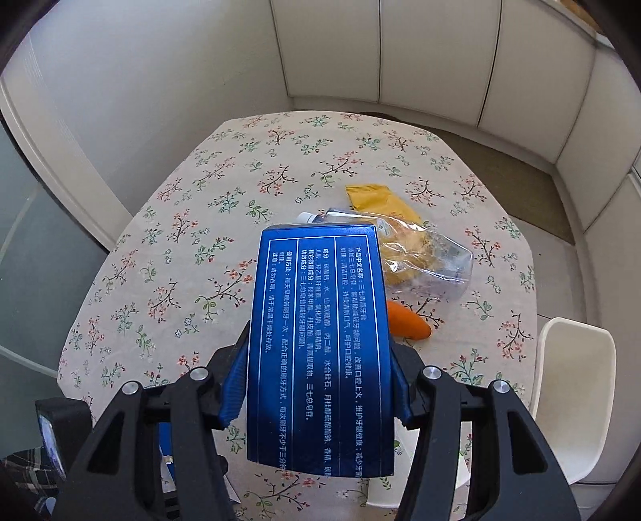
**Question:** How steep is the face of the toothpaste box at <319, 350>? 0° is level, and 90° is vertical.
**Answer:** 3 degrees

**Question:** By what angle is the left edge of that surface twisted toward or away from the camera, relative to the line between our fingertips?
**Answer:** Away by 9 degrees

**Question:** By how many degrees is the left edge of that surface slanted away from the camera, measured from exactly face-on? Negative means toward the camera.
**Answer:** 8

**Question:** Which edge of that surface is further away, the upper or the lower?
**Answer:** Upper

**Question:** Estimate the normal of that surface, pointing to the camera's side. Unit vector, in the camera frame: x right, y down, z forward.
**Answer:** [-0.13, -0.49, -0.86]

